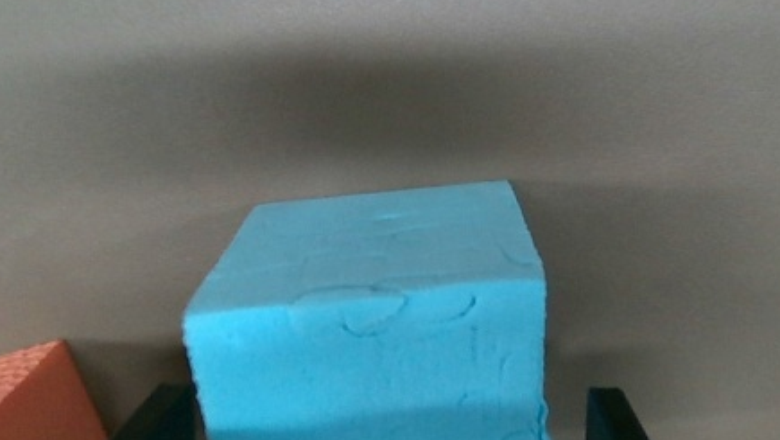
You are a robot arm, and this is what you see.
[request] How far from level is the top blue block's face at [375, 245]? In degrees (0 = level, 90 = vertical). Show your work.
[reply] Normal (right, down, forward): [-0.11, -0.95, -0.30]
Up: [-0.04, 0.34, -0.94]
Result: 88 degrees
